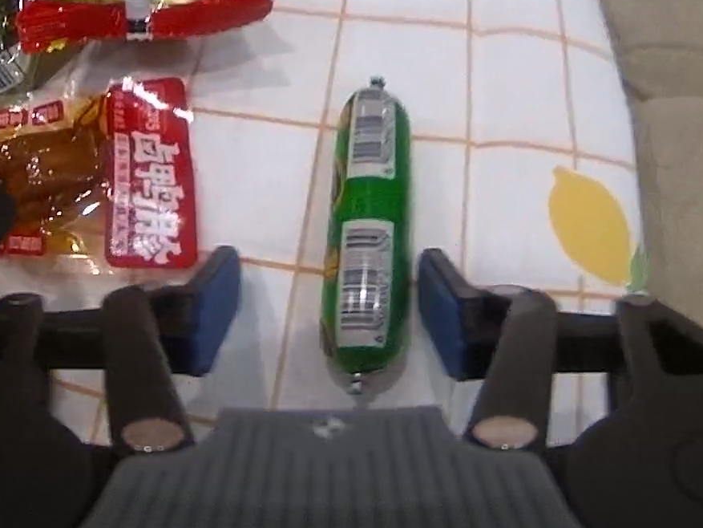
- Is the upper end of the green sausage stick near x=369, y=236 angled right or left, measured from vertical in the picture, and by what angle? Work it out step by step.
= Ends: upper x=377, y=78; lower x=359, y=393
Result: 3 degrees right
